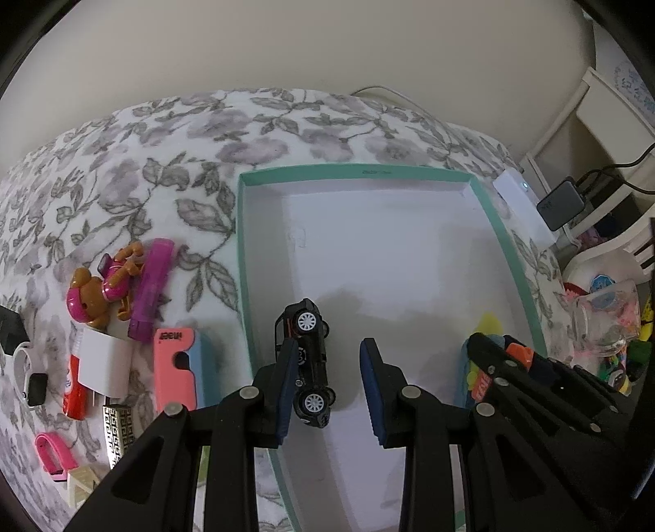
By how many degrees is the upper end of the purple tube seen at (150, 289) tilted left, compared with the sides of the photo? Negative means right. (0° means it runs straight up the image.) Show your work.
Ends: upper (165, 238); lower (139, 341)
Result: -15
